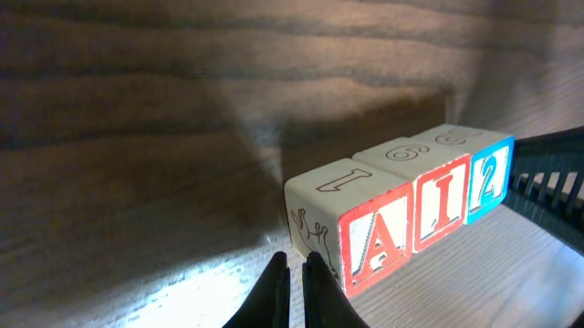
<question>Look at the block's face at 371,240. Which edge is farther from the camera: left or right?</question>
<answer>Right.</answer>
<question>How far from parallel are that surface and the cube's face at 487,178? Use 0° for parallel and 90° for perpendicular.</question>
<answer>3°.</answer>
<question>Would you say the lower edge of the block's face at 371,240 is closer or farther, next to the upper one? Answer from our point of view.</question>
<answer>Farther.</answer>
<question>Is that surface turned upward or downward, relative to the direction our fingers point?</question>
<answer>Up.</answer>
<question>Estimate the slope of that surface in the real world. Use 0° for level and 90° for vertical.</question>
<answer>3°.</answer>
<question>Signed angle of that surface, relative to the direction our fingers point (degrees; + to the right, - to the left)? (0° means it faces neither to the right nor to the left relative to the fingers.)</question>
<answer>30</answer>
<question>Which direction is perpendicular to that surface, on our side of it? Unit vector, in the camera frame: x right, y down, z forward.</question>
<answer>[0.48, 0.21, -0.85]</answer>
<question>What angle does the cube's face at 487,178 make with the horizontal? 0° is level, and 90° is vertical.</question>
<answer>1°.</answer>
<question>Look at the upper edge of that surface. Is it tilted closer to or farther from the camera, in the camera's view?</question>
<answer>Closer.</answer>
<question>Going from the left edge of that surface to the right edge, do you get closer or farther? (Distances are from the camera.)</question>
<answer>Farther.</answer>
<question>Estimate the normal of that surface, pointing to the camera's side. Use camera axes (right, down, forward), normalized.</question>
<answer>[0.51, 0.23, -0.83]</answer>
